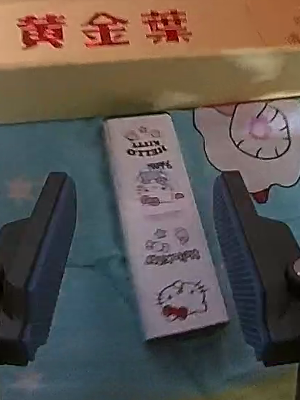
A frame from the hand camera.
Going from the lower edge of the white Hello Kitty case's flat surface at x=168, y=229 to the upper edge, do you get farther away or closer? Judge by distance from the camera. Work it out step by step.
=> Normal (right, down, forward): x=0.13, y=-0.41, z=-0.90
Result: Farther away.
